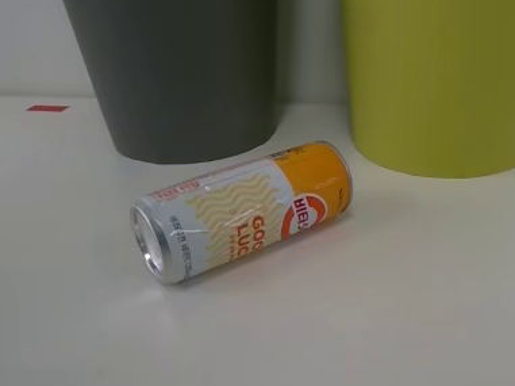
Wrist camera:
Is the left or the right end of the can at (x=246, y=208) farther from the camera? right
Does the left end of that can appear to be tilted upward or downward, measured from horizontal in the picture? down
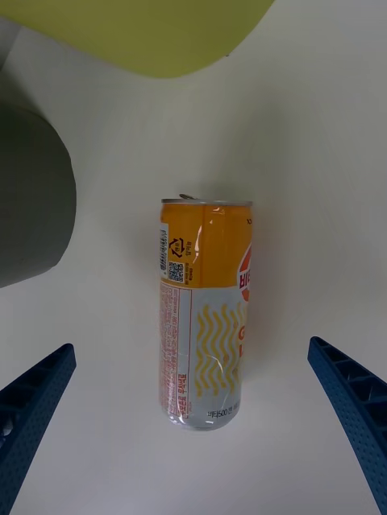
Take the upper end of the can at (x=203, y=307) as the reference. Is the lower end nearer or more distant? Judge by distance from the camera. more distant
